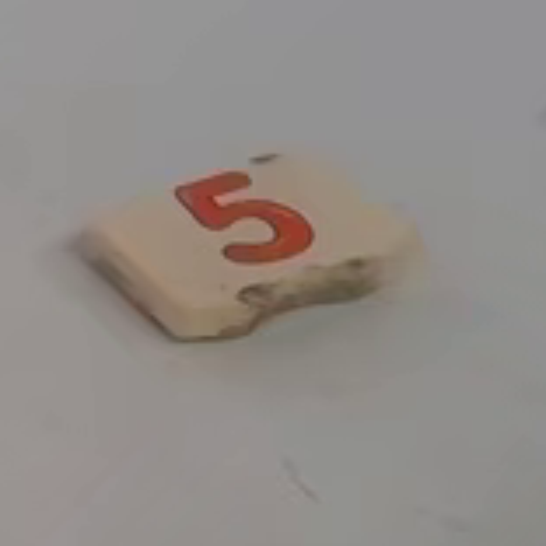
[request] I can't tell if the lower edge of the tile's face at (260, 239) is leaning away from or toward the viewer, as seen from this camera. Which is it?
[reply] Toward
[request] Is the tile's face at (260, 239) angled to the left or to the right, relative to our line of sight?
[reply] Right
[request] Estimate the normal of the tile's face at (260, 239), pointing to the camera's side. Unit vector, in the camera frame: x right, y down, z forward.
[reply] x=0.14, y=-0.83, z=-0.55
